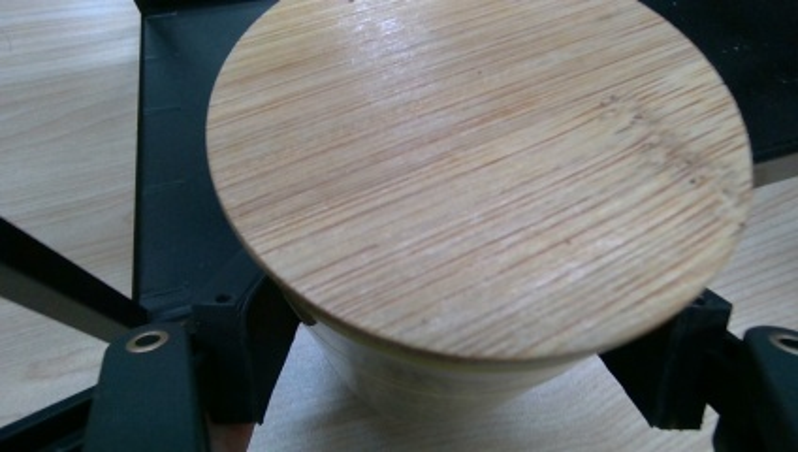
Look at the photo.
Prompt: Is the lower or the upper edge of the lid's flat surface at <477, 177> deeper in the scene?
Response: Upper.

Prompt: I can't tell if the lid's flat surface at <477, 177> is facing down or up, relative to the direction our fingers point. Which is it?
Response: Up.

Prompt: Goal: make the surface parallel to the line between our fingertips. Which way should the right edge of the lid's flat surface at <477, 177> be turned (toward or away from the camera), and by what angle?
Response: 0°.

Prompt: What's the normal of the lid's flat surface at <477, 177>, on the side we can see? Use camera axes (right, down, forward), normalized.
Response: (0.01, -0.46, -0.89)

